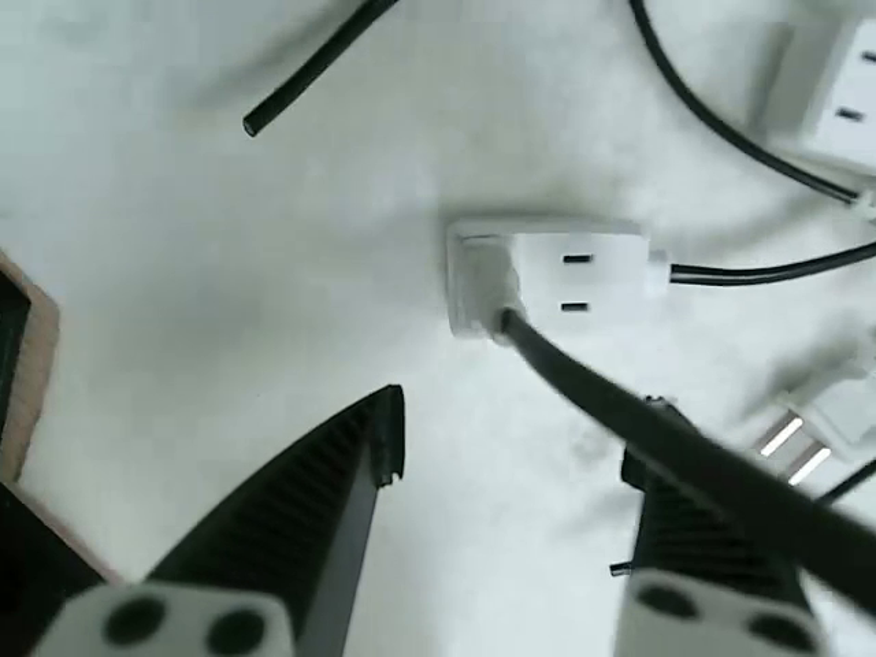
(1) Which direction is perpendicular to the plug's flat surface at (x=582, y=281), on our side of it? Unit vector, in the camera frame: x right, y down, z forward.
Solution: [0.02, 0.36, -0.93]
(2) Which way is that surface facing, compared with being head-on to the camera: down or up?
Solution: down
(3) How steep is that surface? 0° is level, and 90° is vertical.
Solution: 4 deg
